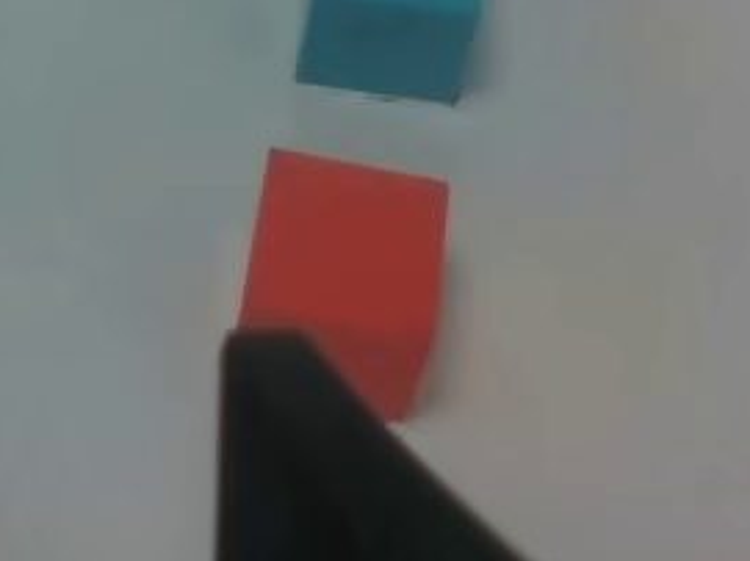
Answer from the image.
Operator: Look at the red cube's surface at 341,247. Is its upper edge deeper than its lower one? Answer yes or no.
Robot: yes
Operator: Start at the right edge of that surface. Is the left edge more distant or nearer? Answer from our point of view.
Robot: nearer
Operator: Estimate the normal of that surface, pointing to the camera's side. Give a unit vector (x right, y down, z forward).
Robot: (0.16, -0.47, -0.87)
